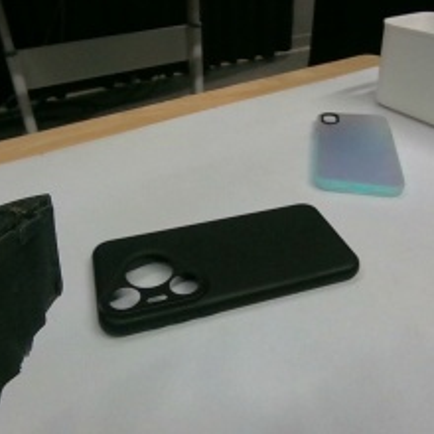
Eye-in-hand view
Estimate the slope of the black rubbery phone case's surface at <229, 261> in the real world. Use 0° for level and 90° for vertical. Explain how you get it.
Normal (right, down, forward): [0.00, -0.80, -0.60]
Up: [-0.01, -0.80, -0.59]
Result: 1°

